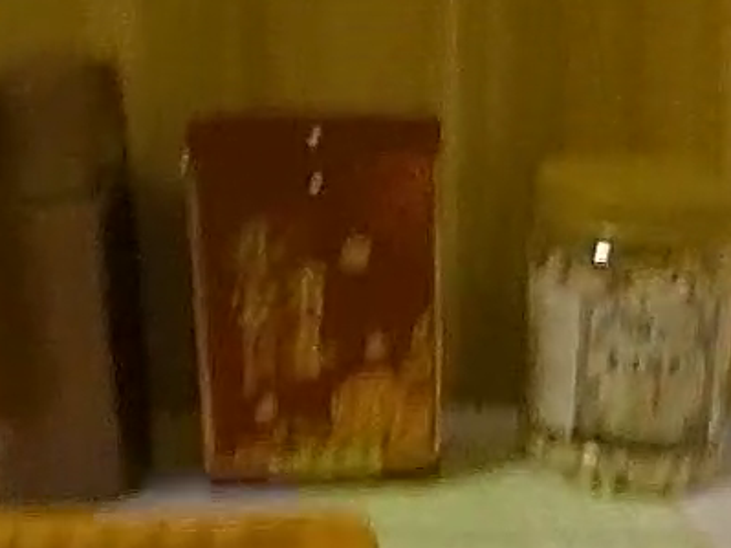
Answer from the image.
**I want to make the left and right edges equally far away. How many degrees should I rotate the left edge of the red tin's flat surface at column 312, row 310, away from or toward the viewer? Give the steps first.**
Normal (right, down, forward): [0.16, 0.26, -0.95]
Result: Turn it 7° away from the viewer

